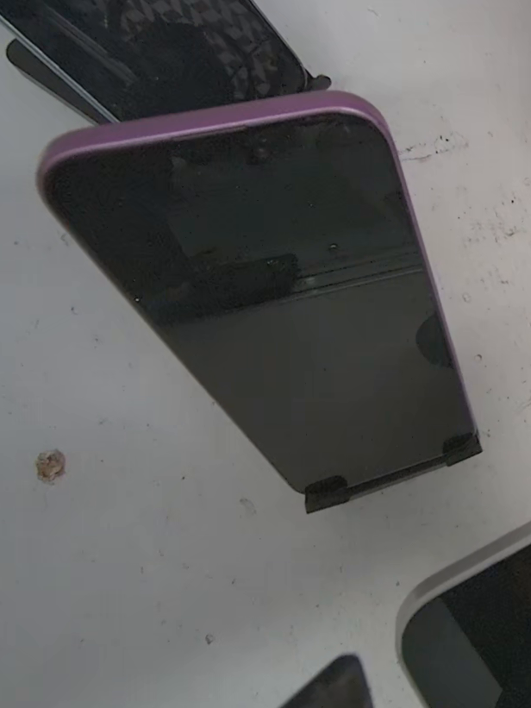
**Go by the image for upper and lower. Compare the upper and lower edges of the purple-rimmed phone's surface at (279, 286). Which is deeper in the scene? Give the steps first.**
Normal (right, down, forward): x=0.07, y=0.75, z=-0.66
Result: lower

